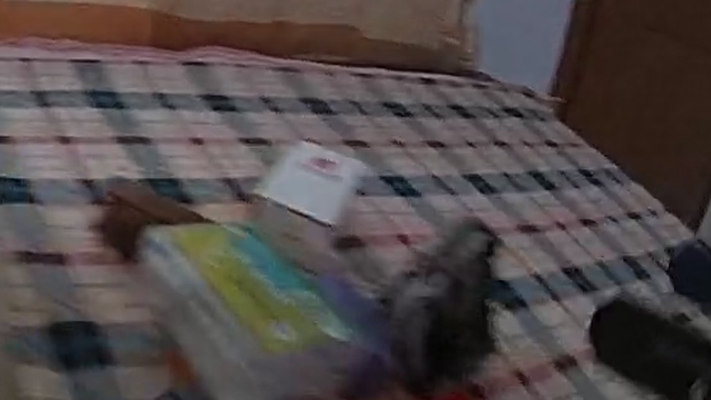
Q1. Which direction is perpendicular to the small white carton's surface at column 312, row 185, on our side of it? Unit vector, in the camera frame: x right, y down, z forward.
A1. [0.32, -0.83, -0.45]

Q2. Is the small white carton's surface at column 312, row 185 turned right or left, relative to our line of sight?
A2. right

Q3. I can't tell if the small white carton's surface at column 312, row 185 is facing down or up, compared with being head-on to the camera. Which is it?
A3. up

